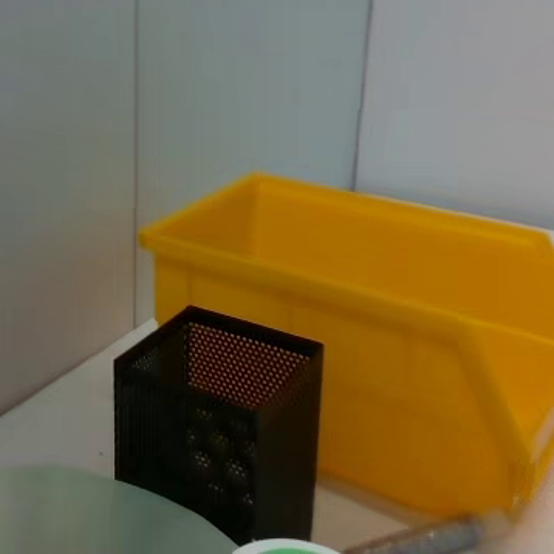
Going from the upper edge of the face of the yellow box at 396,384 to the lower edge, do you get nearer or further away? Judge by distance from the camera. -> further away
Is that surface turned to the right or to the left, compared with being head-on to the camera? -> left
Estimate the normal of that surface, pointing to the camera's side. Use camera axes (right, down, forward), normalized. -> [-0.48, 0.43, -0.77]
